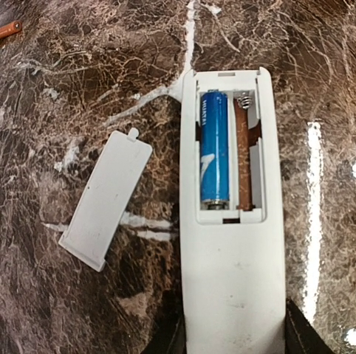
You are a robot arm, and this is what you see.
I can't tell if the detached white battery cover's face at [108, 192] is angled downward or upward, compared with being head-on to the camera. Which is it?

up

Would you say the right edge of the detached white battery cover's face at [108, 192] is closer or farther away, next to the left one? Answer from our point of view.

closer

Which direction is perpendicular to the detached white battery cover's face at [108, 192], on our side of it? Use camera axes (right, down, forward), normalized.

x=-0.22, y=-0.18, z=-0.96

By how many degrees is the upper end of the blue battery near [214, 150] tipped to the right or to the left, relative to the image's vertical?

2° left

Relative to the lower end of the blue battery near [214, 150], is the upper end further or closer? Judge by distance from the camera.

further

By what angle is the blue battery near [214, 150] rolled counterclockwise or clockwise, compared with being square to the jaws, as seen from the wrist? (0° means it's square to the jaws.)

2° CCW

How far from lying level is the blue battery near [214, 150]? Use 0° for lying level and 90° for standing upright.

2°

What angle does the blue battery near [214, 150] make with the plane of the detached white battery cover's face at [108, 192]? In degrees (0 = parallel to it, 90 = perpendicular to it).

1°

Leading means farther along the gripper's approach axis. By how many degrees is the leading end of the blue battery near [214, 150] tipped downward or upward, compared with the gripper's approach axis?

57° up

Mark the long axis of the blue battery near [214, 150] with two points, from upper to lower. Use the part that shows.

[213, 91] and [216, 208]

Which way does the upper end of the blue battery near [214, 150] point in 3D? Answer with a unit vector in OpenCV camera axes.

x=-0.01, y=-0.98, z=0.17

